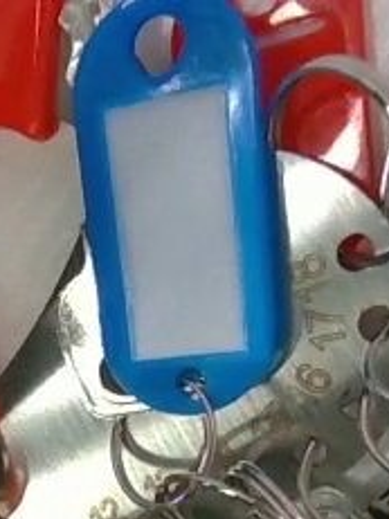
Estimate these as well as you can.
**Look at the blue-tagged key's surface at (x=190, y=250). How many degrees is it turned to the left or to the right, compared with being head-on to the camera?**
16 degrees to the left

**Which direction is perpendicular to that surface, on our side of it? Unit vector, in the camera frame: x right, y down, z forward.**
(-0.28, 0.04, -0.96)

